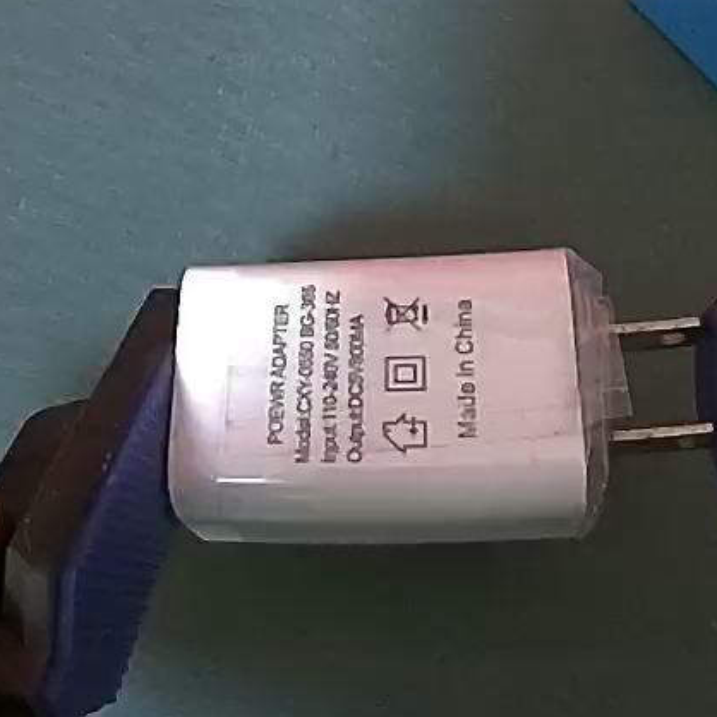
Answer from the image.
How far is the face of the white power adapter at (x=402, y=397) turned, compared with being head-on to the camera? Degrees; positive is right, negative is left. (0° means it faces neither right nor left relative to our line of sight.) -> -5
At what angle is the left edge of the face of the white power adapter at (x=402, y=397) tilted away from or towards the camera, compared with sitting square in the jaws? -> Away by 3°.
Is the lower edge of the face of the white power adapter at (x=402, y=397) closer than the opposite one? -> Yes.
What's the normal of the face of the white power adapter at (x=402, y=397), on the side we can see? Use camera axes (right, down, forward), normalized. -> (-0.12, -0.33, -0.94)
